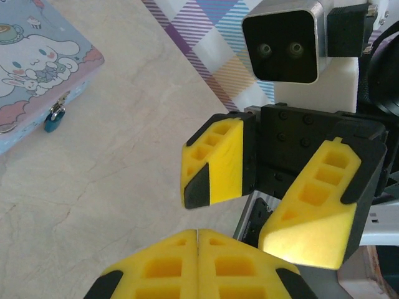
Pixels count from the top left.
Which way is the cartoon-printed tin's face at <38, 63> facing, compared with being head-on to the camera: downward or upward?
Up.
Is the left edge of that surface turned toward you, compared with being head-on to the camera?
Yes.
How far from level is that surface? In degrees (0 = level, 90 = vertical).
1 degree.
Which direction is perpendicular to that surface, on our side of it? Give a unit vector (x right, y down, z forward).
(0.67, -0.39, -0.62)
